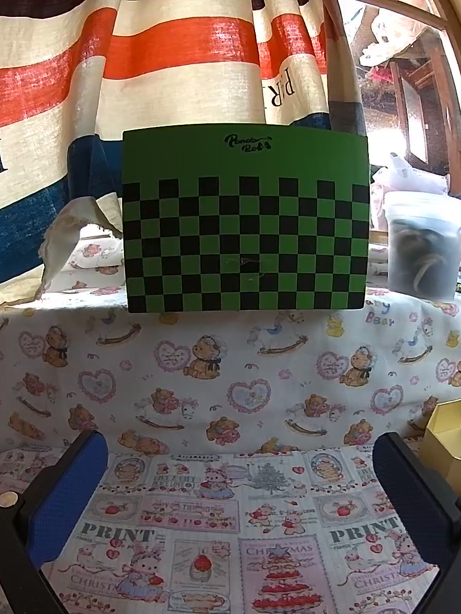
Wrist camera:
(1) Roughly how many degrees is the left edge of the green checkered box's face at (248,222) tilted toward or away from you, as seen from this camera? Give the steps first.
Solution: Normal (right, down, forward): (0.03, 0.25, -0.97)
Result: 5 degrees toward
